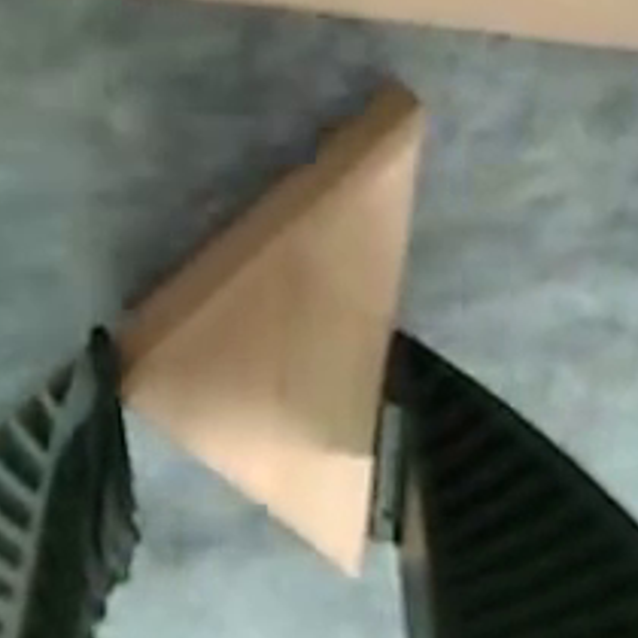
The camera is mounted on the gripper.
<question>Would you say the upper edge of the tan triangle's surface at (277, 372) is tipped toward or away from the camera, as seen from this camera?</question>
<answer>Toward.</answer>
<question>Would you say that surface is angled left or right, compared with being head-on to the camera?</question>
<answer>Right.</answer>
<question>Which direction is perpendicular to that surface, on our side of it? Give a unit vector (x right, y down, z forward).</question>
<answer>[0.21, 0.53, -0.82]</answer>
